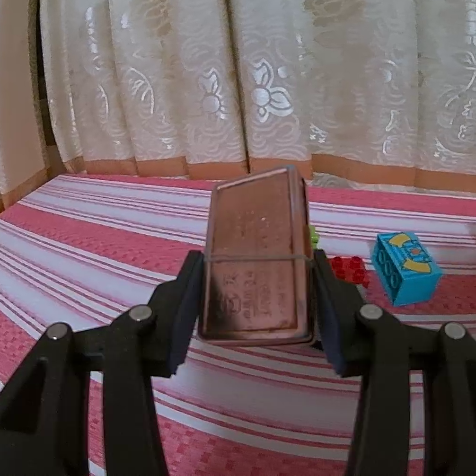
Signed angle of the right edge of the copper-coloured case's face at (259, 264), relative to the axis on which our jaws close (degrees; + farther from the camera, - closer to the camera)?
-20
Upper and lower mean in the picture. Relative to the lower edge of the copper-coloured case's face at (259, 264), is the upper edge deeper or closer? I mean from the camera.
deeper
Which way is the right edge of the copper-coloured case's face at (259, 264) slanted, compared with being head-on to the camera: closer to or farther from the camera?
closer
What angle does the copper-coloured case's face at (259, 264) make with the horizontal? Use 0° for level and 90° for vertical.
34°
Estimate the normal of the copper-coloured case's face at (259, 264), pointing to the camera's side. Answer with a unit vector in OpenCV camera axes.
[-0.37, -0.40, -0.84]
